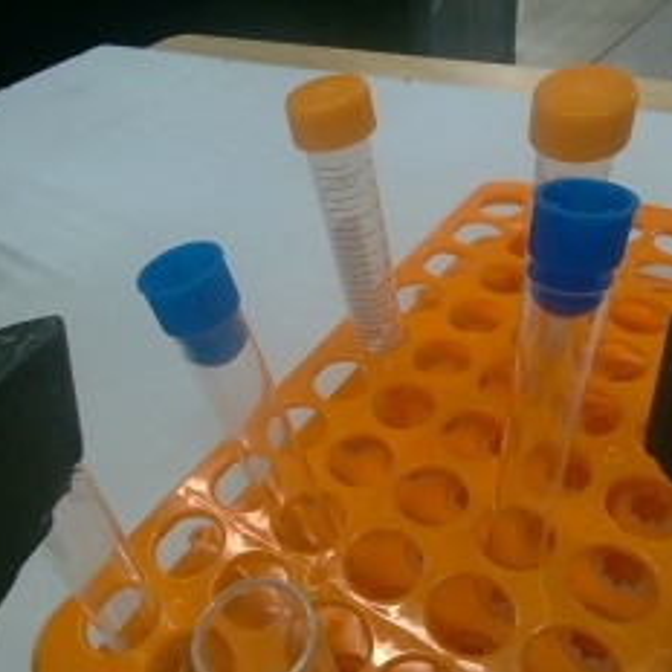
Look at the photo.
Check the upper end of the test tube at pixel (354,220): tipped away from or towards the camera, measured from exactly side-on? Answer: towards
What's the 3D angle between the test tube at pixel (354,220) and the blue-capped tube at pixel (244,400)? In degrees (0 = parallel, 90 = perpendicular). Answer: 0 deg
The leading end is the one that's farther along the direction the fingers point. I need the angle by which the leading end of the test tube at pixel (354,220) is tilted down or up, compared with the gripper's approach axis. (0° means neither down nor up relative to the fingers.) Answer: 62 deg down
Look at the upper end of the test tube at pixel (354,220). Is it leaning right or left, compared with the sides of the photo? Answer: left
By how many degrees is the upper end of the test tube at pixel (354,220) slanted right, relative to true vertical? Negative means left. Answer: -4
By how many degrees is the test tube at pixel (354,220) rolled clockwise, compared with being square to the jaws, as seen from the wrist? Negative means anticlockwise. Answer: -14
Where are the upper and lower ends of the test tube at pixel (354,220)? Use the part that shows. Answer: (324,77) and (382,353)
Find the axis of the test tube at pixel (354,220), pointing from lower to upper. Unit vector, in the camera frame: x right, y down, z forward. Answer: [-0.19, -0.69, -0.70]
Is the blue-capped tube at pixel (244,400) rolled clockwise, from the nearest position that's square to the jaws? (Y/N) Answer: N
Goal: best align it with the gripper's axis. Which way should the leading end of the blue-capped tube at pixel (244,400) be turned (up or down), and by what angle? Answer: turn it 62 deg up
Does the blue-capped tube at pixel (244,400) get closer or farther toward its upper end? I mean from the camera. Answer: closer
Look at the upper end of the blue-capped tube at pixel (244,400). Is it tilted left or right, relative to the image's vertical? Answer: left
